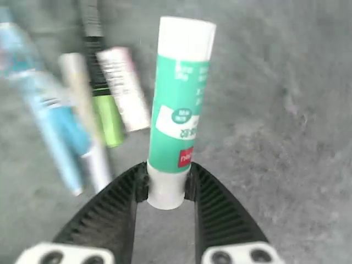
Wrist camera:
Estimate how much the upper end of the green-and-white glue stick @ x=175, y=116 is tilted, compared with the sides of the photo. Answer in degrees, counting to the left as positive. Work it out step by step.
Ends: upper x=187, y=18; lower x=163, y=209
Result: -7

